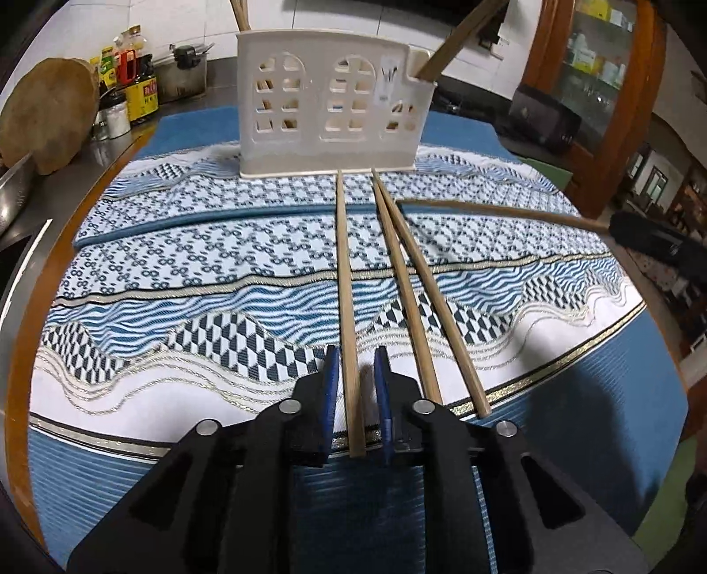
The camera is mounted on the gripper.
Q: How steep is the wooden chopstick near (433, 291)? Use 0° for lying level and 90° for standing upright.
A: 1°
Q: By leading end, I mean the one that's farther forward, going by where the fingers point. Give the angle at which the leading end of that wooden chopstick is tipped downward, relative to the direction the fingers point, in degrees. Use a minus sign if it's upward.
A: -39
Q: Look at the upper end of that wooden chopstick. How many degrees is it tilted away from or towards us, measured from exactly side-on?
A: Away by 36°
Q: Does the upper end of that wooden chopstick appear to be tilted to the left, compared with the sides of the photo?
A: Yes
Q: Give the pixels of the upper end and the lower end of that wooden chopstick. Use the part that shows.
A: (371, 170) and (485, 416)
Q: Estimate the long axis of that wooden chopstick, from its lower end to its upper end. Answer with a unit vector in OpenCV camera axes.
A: (-0.23, -0.80, 0.56)
